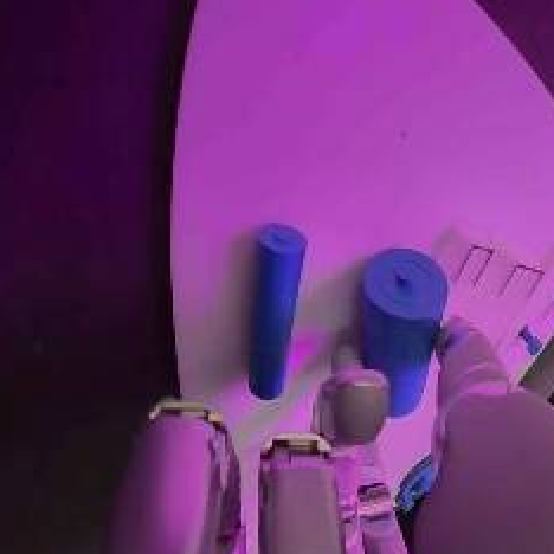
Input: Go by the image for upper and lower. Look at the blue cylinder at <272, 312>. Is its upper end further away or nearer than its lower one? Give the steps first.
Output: Ends: upper <286, 225>; lower <263, 398>
Axis, lower to upper (right, down, forward): [0.15, -0.85, -0.51]
Result: Nearer.
